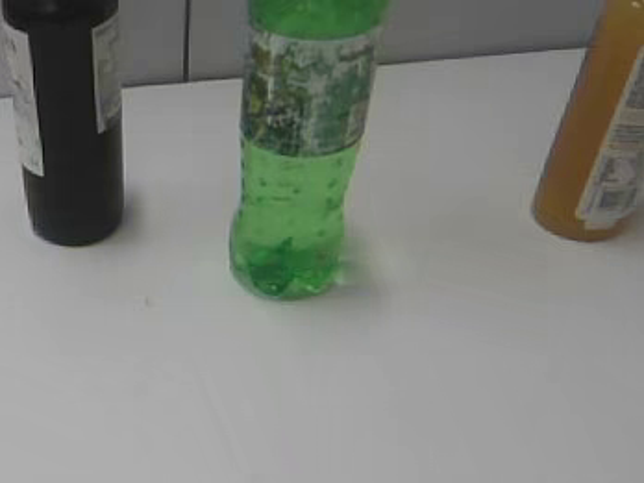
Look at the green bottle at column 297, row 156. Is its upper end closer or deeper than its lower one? closer
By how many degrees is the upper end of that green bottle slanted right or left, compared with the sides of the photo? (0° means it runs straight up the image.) 7 degrees right
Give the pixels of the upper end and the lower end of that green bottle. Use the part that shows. column 316, row 0 and column 279, row 298
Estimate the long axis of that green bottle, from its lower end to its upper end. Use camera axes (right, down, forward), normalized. (0.10, -0.79, -0.61)
